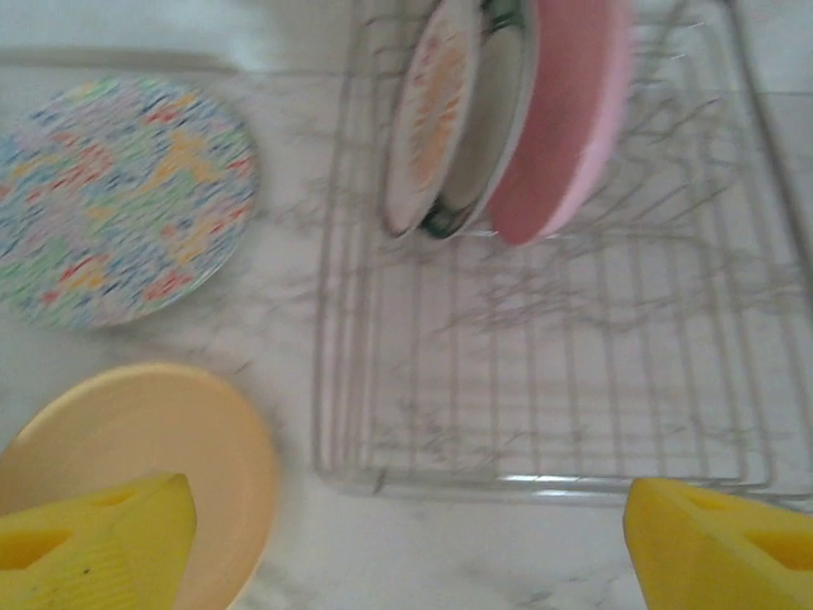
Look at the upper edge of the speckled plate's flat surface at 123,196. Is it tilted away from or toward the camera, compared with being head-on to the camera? away
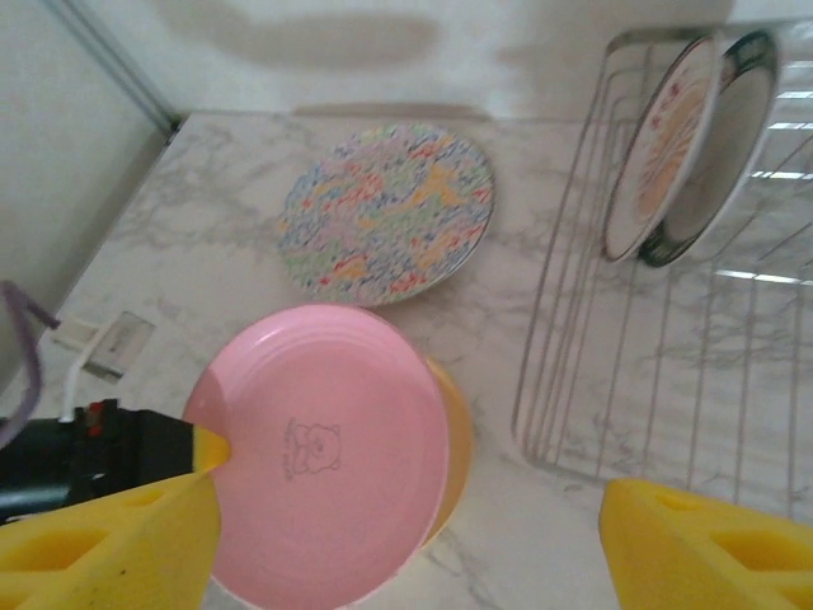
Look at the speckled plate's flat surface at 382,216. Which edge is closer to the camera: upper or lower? the lower edge
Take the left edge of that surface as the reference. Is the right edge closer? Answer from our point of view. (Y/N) Y
